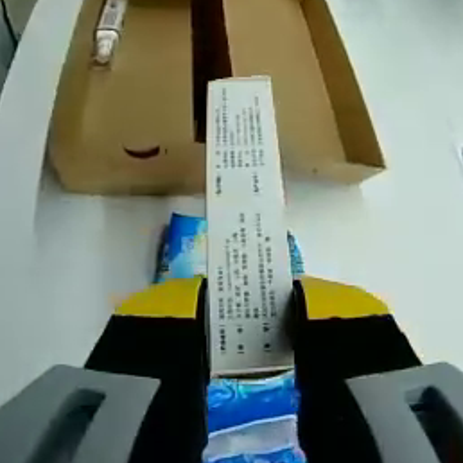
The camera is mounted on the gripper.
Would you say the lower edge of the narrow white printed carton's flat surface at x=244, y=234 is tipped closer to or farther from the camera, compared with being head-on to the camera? Closer to the camera.
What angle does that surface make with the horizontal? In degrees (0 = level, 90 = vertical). 10°.
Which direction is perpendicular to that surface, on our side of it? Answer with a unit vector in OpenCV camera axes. [-0.04, -0.34, -0.94]
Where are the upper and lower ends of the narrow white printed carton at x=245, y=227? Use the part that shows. x=239, y=76 and x=252, y=375
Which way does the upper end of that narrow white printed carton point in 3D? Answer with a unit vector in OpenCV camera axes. [-0.02, -0.94, 0.34]
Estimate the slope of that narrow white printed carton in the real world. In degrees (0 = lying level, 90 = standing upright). 1°.
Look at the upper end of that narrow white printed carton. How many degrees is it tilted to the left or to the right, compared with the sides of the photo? 2° to the left.
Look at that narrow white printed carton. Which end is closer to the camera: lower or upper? The lower end.
